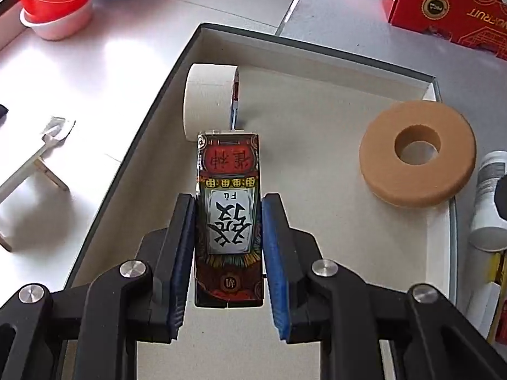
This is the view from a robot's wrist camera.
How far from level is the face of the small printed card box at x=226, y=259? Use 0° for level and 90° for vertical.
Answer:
19°
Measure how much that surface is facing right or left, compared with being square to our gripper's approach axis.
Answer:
1° right
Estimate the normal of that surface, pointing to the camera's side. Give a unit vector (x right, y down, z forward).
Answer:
[0.10, -0.15, -0.98]
